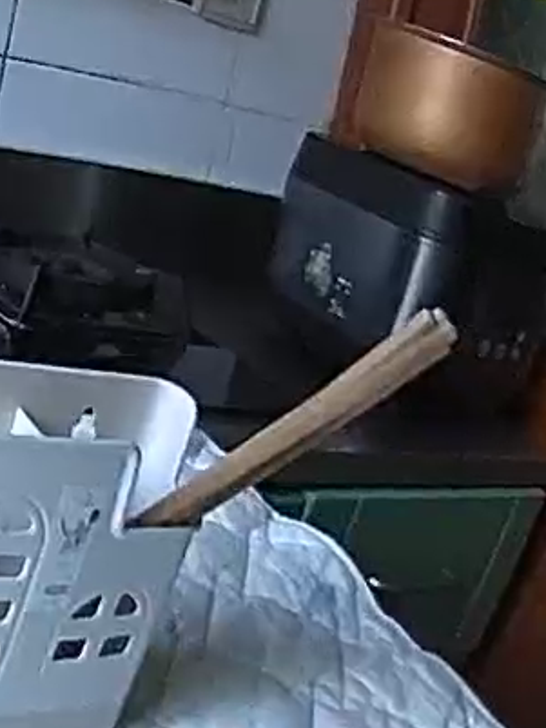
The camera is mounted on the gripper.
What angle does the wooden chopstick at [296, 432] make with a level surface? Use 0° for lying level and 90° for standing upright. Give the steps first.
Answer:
Ends: right [450, 324]; left [138, 536]
Axis, left to right (right, down, forward): (0.79, -0.55, -0.29)
Up: (0.31, -0.92, -0.26)
Result: 55 degrees
